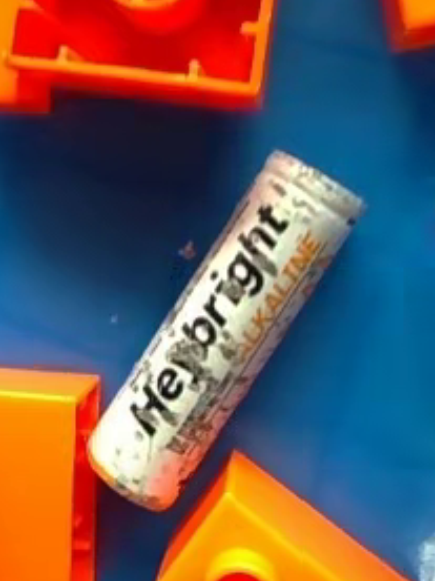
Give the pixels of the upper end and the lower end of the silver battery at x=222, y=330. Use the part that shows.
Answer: x=319, y=172 and x=120, y=493
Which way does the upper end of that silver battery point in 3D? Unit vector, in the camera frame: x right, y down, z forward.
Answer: x=0.53, y=-0.84, z=-0.10
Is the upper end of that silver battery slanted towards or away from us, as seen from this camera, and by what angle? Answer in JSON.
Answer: {"direction": "towards", "degrees": 8}
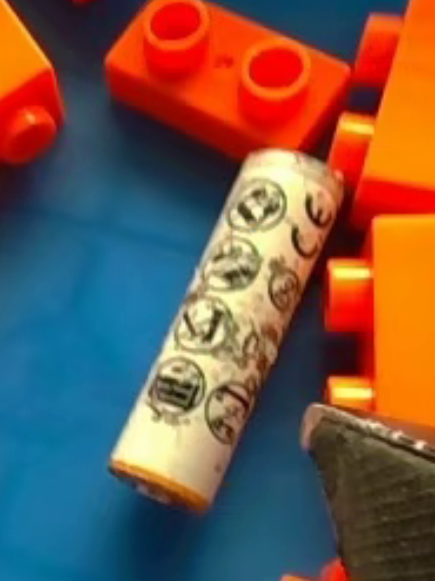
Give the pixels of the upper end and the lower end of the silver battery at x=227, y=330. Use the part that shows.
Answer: x=301, y=153 and x=156, y=497
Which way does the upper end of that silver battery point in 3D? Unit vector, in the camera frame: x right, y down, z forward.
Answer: x=0.34, y=-0.86, z=0.38
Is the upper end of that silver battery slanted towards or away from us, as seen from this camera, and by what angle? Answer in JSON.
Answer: {"direction": "away", "degrees": 21}
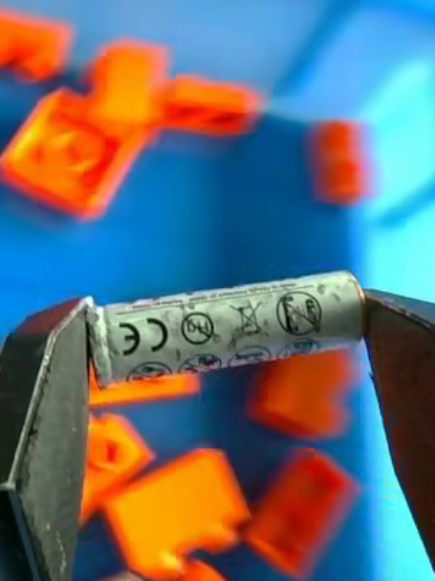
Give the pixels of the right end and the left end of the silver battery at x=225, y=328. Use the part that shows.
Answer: x=364, y=307 and x=91, y=349
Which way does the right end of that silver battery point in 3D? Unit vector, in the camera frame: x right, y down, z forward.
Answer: x=0.98, y=-0.15, z=0.12
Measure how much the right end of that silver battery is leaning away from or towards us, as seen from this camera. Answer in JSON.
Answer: {"direction": "away", "degrees": 8}
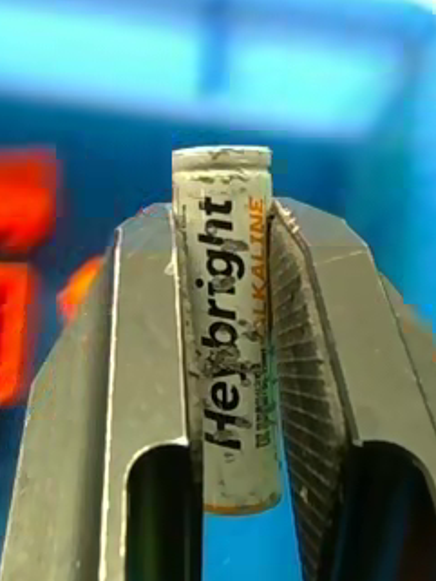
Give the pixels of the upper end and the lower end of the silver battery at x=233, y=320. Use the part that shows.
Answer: x=218, y=146 and x=249, y=513
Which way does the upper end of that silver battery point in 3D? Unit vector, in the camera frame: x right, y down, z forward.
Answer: x=-0.08, y=-0.99, z=-0.12
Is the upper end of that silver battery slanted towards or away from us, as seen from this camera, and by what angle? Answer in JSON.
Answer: {"direction": "towards", "degrees": 10}
